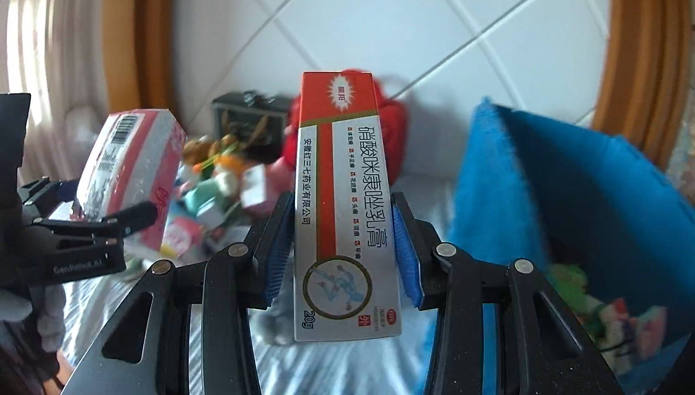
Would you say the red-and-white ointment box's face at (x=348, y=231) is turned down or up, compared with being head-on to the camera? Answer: up
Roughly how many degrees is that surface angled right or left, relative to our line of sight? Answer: 3° right
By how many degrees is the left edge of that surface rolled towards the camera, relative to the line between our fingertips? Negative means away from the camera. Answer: 2
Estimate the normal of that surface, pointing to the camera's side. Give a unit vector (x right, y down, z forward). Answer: x=0.05, y=-0.38, z=-0.93
